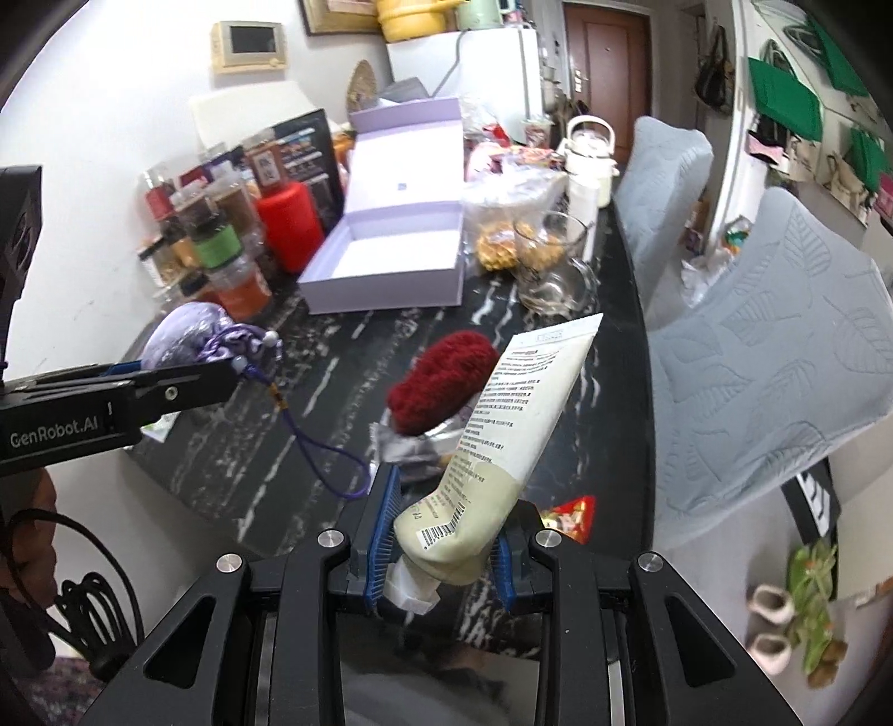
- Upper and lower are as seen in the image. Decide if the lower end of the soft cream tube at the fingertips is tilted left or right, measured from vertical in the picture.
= Left.
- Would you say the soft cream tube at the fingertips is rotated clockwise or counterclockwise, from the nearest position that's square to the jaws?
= Clockwise.
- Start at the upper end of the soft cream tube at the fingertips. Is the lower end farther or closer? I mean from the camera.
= Closer.
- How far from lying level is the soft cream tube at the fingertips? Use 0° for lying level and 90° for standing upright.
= 15 degrees.
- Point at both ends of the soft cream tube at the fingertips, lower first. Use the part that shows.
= [403, 610] and [572, 298]
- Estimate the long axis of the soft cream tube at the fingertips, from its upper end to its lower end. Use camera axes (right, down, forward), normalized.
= (-0.49, 0.82, -0.30)
